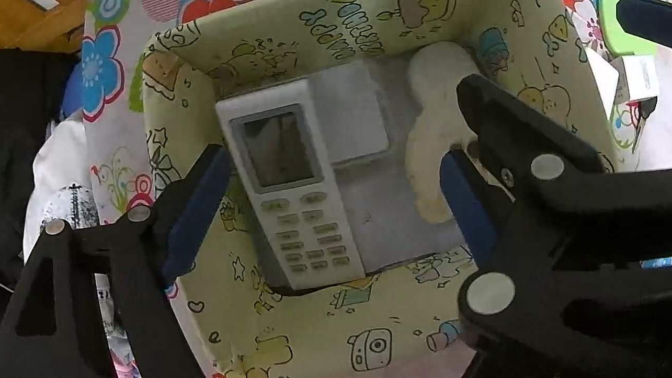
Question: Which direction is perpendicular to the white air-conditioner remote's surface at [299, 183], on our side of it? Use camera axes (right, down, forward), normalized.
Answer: [0.04, 0.48, -0.88]

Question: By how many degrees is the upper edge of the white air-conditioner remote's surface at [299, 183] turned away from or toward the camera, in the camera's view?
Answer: toward by 28 deg

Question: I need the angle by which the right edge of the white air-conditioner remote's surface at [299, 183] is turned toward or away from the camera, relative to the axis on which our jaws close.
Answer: away by 1 deg

